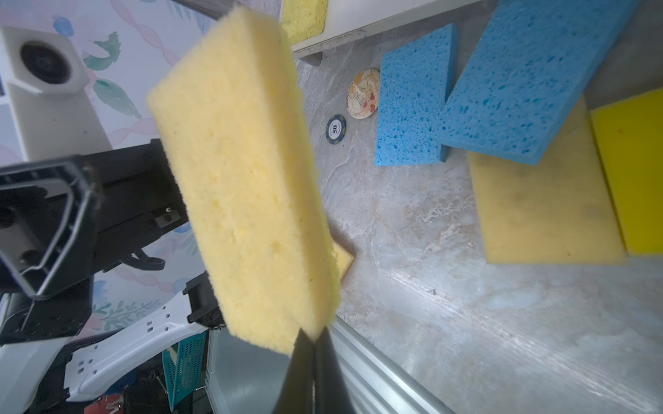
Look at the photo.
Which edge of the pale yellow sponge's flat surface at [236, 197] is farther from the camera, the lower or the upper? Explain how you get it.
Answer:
Normal (right, down, forward): [-0.49, 0.29, -0.82]
Result: Lower
